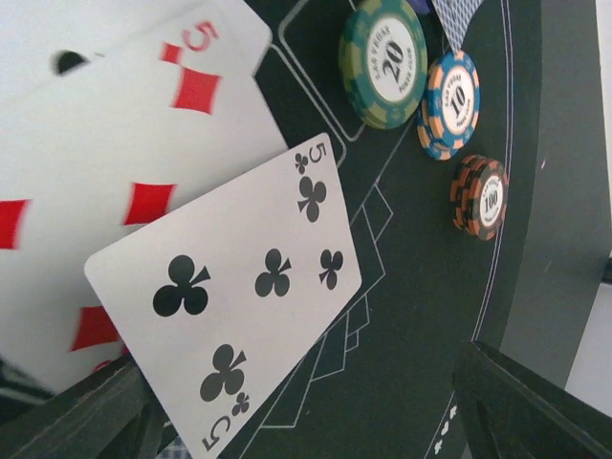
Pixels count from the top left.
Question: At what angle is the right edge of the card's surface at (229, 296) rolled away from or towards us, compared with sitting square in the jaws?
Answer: away from us by 50°

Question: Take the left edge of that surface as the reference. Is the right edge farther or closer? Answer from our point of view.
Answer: farther

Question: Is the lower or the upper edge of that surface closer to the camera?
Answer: the upper edge

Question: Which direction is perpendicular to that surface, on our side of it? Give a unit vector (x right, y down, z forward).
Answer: (0.75, 0.08, -0.65)

